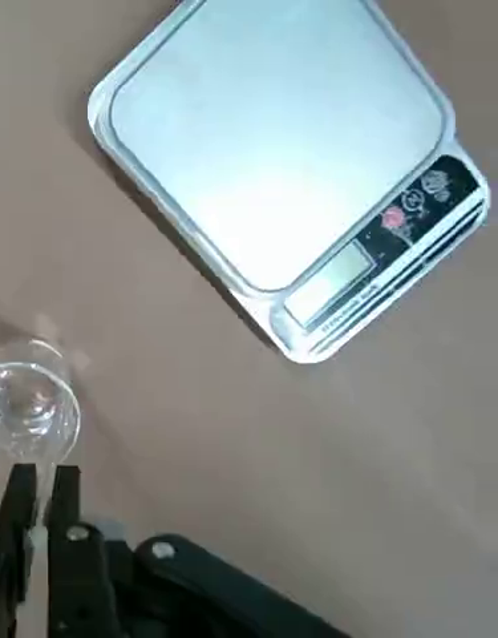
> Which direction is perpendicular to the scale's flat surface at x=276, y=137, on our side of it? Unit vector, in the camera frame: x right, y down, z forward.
[0.33, 0.16, -0.93]
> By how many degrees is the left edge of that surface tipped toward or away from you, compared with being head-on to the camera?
Toward by 22 deg.
